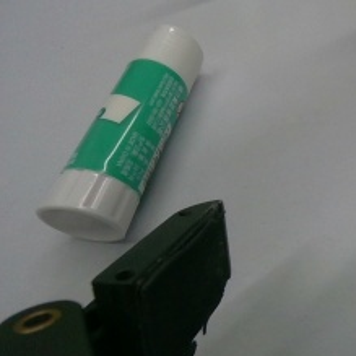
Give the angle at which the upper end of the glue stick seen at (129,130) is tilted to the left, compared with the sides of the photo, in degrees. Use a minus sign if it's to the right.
-29
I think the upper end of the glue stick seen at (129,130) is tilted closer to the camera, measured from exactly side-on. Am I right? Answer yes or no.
no
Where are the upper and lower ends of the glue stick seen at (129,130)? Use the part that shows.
(184,31) and (71,235)
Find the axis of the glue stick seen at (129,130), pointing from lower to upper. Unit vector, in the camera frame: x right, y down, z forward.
(0.31, -0.82, 0.48)
